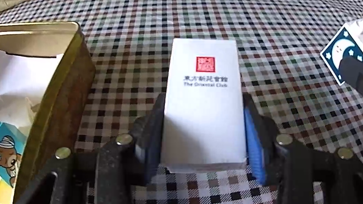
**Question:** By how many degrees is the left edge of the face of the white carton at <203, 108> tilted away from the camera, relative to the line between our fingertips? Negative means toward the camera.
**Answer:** -2

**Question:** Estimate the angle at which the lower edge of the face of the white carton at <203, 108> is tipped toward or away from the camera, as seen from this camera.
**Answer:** 21° toward

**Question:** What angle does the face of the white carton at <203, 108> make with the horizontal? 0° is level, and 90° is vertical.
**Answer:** 11°

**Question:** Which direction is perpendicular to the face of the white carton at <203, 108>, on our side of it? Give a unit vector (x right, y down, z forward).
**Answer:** x=-0.05, y=-0.39, z=-0.92

